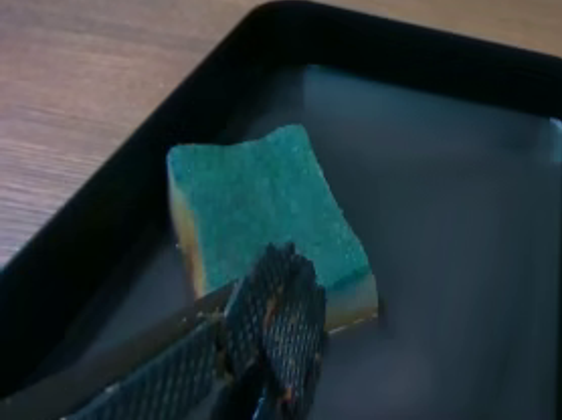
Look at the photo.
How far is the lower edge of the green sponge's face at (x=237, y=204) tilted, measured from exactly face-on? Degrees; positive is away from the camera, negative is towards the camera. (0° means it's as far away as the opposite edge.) -43
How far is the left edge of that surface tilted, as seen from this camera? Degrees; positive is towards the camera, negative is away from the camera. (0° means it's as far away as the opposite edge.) 0
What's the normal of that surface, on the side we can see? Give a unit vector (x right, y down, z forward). x=0.02, y=-0.68, z=-0.73
